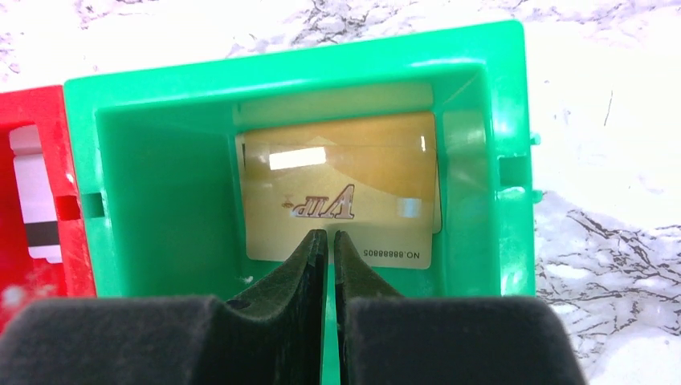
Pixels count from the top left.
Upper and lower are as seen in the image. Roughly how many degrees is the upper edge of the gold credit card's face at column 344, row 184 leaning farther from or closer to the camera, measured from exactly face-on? 8° closer.
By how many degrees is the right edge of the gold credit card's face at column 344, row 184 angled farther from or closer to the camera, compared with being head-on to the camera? 8° closer.
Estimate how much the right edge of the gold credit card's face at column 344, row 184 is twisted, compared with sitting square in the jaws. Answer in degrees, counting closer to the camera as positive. 8
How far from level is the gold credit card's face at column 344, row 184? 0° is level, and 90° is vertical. 4°.
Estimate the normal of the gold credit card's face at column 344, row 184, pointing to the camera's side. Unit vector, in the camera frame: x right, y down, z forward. [-0.15, 0.16, -0.98]
